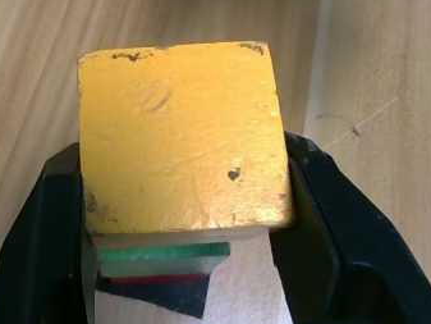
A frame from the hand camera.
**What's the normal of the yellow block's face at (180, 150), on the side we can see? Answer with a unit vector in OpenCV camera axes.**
[0.10, -0.24, -0.97]

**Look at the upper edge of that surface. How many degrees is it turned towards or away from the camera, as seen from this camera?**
away by 15°

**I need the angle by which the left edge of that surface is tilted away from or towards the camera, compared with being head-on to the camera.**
towards by 2°

